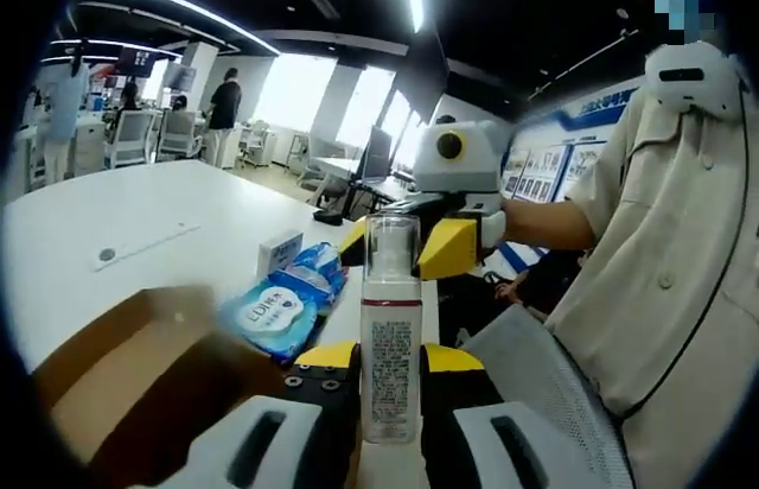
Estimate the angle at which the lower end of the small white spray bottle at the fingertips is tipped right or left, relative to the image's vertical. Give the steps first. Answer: Ends: lower 390,443; upper 391,214
Result: 0 degrees.
